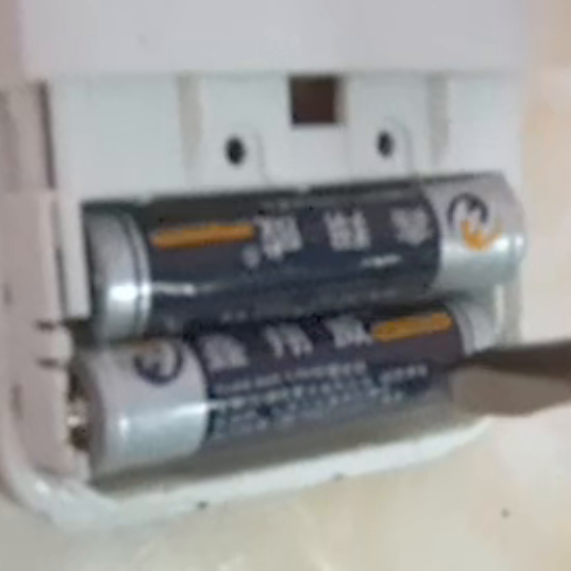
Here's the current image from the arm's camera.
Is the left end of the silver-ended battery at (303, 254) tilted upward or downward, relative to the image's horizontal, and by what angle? down by 6 deg
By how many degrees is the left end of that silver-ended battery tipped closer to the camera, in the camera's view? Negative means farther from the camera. 33
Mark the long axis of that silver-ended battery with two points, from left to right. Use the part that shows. (80, 276) and (525, 232)
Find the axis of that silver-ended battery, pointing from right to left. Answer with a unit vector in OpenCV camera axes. x=-0.85, y=0.09, z=-0.51
